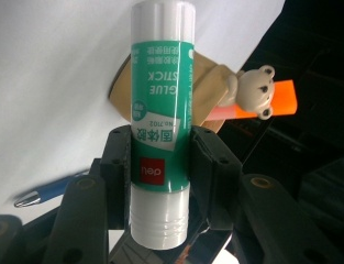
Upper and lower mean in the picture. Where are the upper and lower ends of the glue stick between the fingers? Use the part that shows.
column 162, row 0 and column 160, row 249
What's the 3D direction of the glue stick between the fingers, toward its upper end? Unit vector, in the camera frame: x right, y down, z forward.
(0.01, -0.98, -0.18)
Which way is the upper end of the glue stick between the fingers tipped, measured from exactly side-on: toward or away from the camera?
Toward the camera
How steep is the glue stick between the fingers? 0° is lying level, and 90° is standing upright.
26°
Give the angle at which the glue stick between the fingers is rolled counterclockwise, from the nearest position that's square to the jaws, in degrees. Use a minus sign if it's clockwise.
1
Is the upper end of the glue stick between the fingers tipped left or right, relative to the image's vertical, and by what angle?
0°
